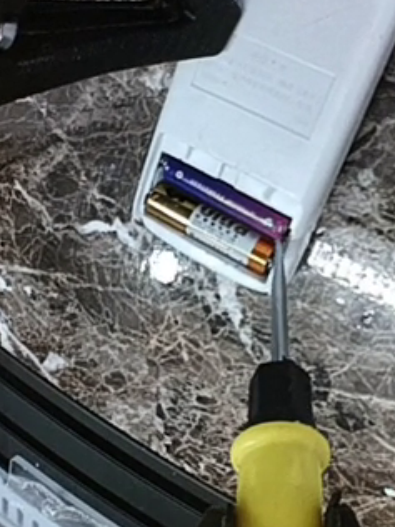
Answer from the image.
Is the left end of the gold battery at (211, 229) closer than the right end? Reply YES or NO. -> NO
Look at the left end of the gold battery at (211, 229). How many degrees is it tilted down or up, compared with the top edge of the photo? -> up by 27 degrees
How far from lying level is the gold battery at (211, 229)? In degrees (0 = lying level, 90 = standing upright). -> 0 degrees
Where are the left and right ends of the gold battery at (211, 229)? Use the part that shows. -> (148, 197) and (274, 261)
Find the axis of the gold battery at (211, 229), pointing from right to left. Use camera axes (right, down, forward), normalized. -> (-0.85, -0.45, 0.29)
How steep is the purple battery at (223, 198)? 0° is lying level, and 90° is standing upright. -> 0 degrees
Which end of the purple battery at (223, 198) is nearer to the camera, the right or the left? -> the right end
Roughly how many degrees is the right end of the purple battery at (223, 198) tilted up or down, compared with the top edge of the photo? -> down by 28 degrees
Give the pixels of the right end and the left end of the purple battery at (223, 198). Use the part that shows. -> (288, 232) and (158, 163)
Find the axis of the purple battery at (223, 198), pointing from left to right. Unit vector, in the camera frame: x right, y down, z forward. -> (0.84, 0.47, -0.28)
